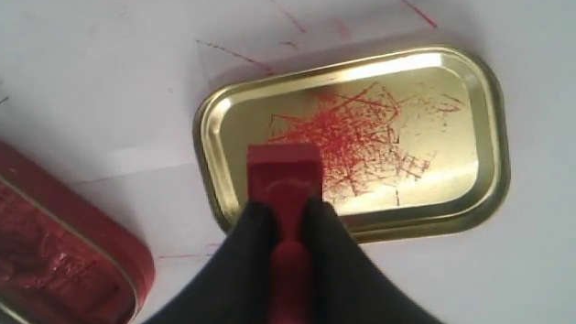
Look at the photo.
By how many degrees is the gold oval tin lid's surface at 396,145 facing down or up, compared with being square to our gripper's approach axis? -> up by 4 degrees
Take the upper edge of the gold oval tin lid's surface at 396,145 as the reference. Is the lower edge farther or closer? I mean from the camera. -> farther
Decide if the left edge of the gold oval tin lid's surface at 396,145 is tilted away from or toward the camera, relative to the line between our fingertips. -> away
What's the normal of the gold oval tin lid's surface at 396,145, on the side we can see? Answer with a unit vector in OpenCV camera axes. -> x=-0.16, y=0.37, z=-0.91
